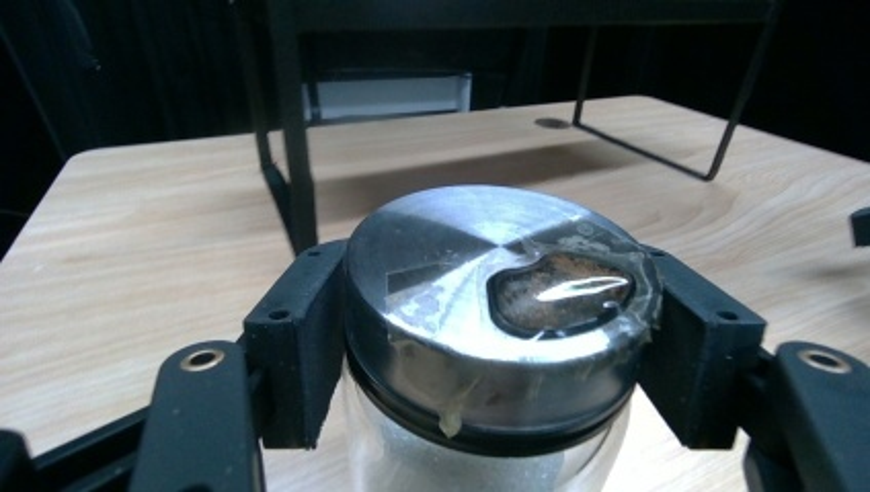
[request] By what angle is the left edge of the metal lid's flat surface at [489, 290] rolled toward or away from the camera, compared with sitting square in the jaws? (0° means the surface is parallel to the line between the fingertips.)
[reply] toward the camera by 2°
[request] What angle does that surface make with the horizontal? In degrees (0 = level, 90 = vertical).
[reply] 4°
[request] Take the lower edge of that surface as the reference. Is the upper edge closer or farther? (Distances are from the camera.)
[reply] farther
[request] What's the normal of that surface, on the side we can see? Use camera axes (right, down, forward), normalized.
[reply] [0.04, -0.81, -0.59]
